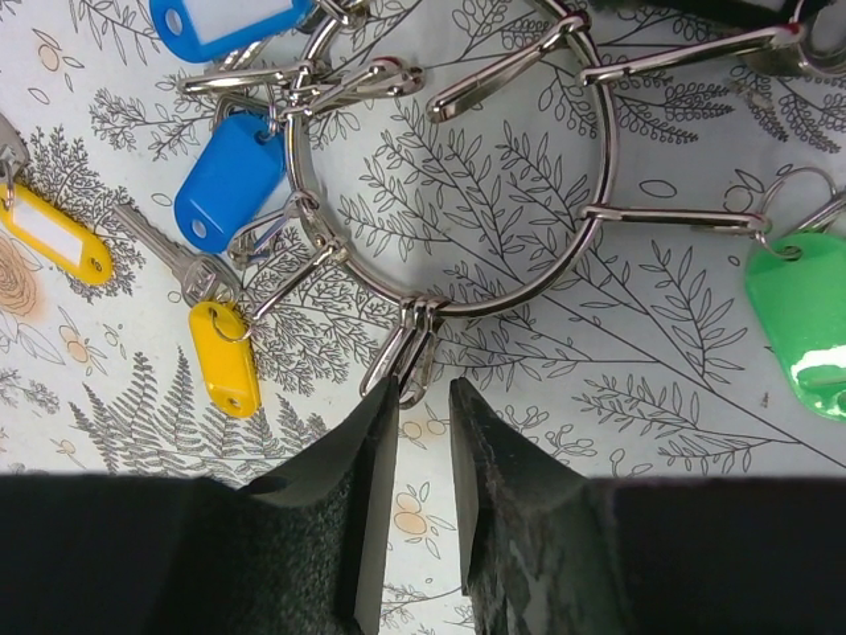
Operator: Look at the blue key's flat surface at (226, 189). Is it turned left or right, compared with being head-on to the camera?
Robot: Left.
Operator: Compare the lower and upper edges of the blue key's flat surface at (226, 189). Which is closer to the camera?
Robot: Upper.
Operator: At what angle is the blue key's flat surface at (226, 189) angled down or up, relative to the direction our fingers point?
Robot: 22 degrees up.
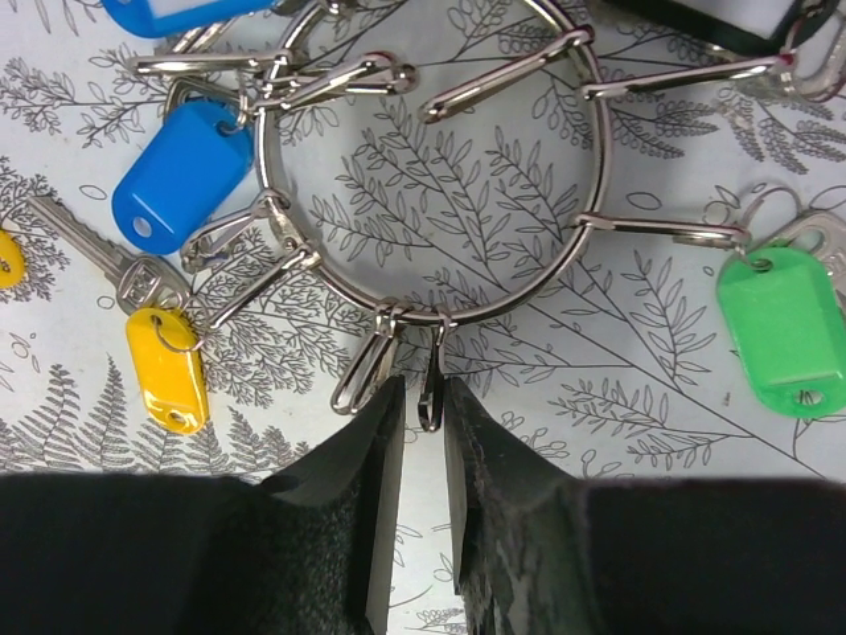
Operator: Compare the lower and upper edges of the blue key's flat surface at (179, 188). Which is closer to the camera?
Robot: Upper.
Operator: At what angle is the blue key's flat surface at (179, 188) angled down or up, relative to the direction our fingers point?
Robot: 23 degrees up.
